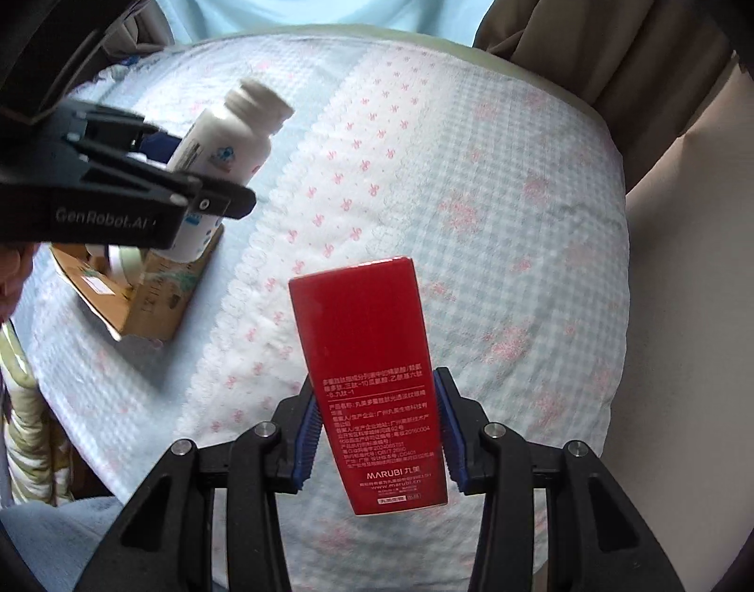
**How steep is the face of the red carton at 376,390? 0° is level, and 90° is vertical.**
16 deg

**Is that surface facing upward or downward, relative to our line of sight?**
Down

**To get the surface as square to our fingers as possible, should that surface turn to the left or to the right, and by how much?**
Turn it left by 1 deg

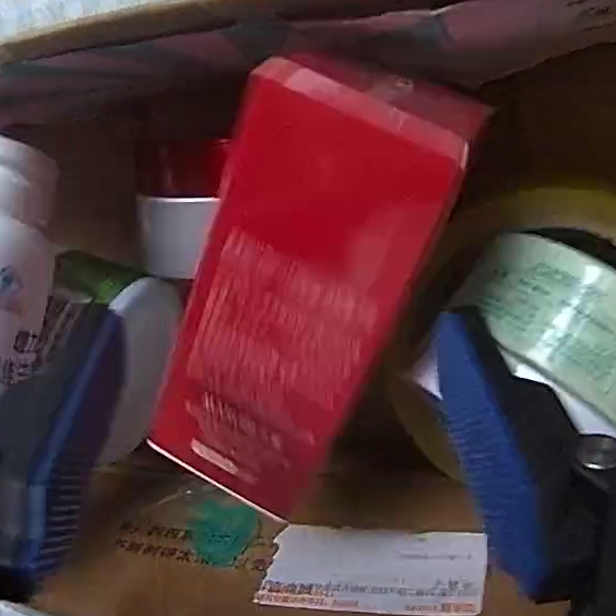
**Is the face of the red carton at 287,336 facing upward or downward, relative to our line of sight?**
Down

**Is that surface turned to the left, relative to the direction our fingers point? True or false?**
True

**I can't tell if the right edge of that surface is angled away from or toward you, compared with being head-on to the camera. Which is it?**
Toward

